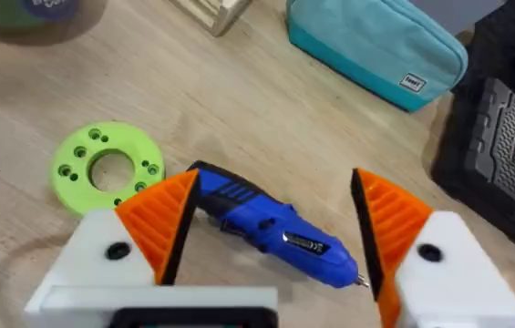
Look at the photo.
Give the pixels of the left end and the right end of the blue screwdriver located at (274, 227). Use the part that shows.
(186, 171) and (368, 287)
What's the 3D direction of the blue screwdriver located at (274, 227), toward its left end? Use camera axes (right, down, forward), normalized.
(-0.83, -0.55, -0.08)
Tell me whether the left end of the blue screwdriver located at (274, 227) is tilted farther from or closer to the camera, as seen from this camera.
closer
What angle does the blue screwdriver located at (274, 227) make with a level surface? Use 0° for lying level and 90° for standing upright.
7°
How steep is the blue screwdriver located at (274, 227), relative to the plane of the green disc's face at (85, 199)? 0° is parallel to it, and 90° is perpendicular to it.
7°
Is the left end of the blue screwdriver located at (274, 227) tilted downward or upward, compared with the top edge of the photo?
up
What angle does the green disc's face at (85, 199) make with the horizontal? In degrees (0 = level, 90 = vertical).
0°
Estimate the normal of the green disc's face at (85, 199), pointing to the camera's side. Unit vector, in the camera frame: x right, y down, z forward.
(0.35, -0.18, -0.92)
